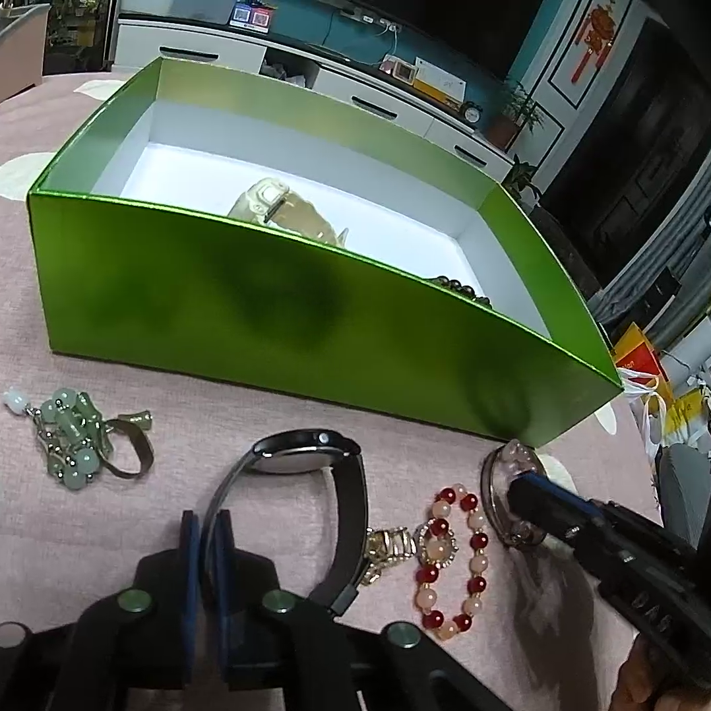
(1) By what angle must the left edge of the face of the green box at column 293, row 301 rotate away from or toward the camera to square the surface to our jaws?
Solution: Turn it 5° toward the camera
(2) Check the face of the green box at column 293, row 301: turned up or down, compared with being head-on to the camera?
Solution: Down
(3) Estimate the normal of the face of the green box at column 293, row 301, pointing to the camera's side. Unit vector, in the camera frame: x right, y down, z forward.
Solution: x=0.12, y=0.79, z=-0.60
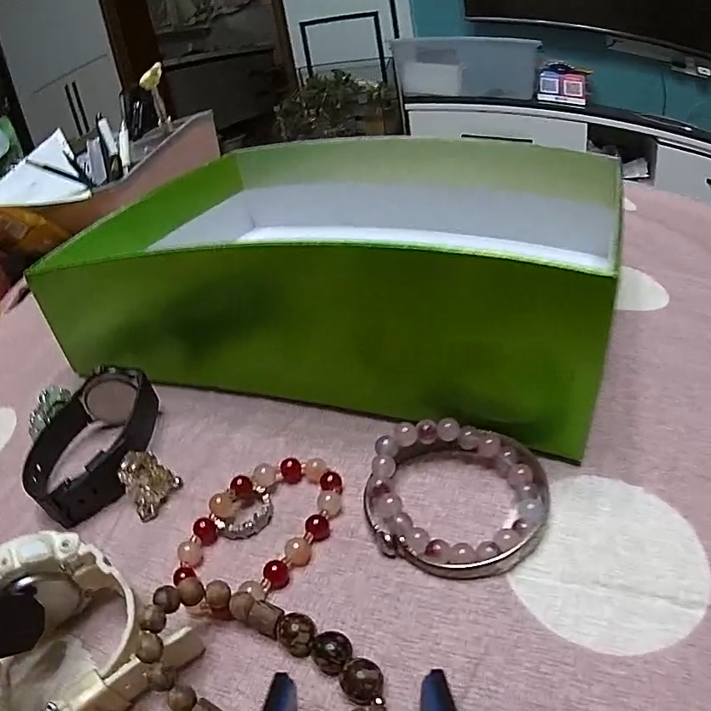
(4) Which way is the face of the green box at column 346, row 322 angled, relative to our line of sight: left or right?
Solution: Left
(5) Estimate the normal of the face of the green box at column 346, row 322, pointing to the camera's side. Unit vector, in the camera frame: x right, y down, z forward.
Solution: x=-0.41, y=0.55, z=-0.73
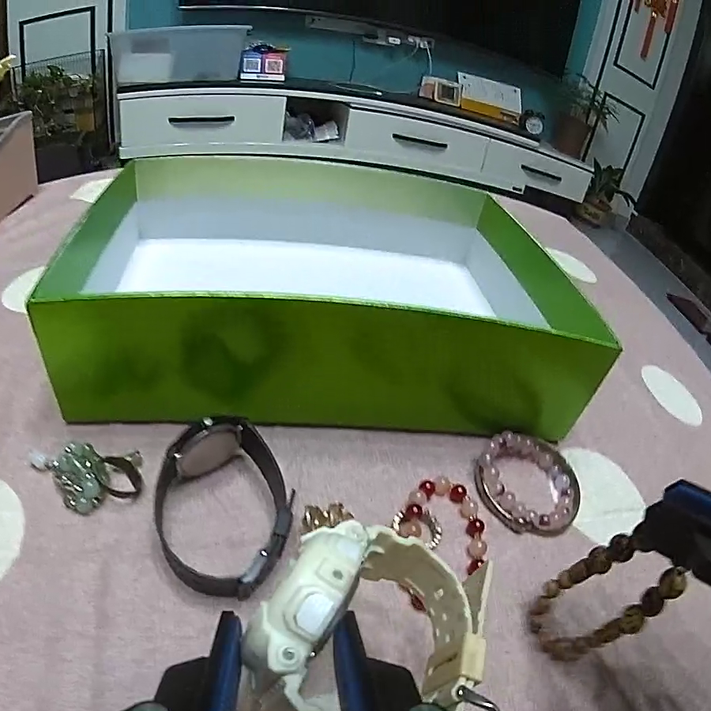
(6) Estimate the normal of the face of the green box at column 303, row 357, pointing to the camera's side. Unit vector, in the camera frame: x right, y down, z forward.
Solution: x=0.13, y=0.63, z=-0.76
